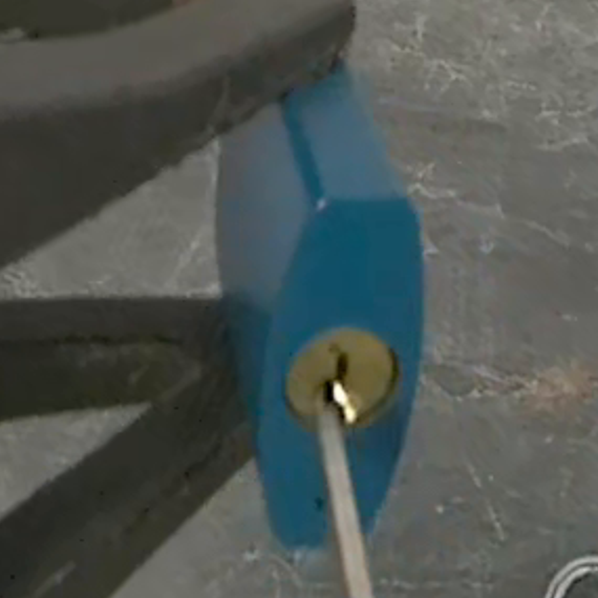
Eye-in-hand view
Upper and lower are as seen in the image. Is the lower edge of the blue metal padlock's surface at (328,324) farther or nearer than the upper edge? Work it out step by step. Normal (right, down, forward): [0.15, 0.51, -0.85]
Result: farther
